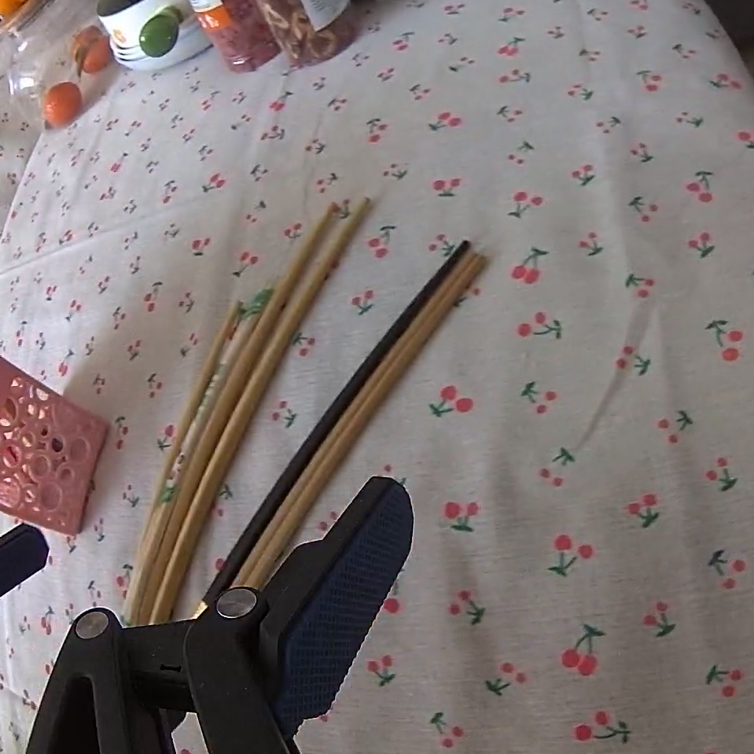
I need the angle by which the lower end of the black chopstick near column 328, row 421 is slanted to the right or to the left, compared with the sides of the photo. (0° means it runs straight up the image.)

36 degrees left

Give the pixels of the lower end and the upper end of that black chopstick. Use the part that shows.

column 207, row 607 and column 468, row 242

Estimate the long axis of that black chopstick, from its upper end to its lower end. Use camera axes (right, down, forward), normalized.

x=-0.62, y=0.79, z=-0.05

